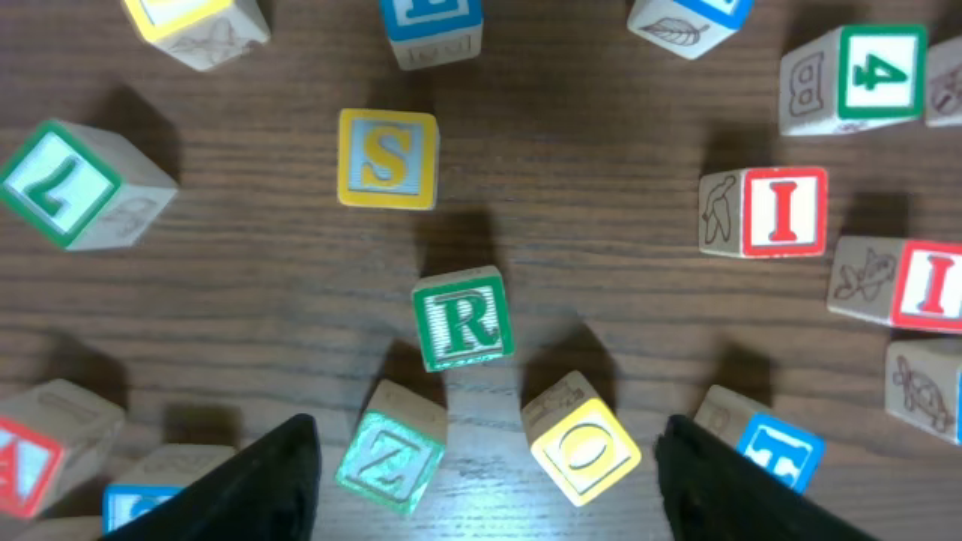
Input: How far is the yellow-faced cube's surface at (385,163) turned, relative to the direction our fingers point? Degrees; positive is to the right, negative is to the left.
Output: 3
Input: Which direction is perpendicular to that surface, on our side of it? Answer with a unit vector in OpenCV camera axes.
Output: (0.04, 0.10, -0.99)
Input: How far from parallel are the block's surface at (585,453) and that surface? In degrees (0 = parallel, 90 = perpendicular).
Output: 2°
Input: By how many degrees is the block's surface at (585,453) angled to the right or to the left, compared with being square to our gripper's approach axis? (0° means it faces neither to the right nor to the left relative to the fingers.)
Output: right by 4°
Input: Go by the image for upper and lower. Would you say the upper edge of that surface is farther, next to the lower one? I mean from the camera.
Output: no
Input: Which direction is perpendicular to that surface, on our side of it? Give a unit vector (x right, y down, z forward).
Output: (0.06, 0.13, -0.99)
